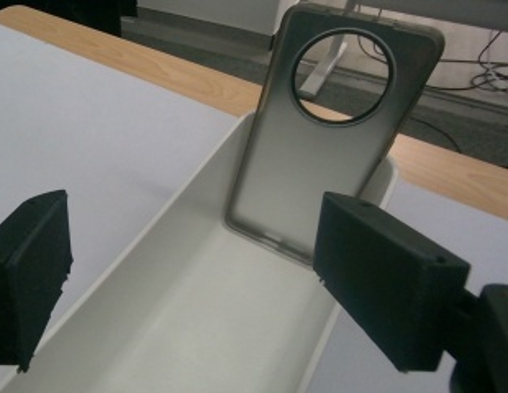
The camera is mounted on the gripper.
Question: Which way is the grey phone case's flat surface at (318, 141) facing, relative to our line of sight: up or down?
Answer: down

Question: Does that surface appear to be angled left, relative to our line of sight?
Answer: yes

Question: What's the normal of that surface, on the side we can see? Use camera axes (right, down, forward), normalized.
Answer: (-0.31, 0.49, -0.81)

